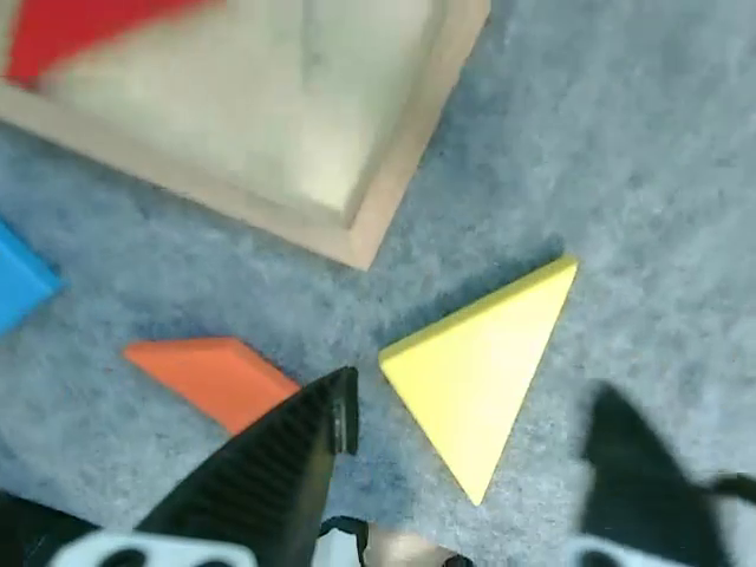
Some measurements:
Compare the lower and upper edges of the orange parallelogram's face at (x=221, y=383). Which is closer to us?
The upper edge.

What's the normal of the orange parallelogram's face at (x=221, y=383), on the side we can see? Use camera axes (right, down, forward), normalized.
[-0.01, 0.36, -0.93]

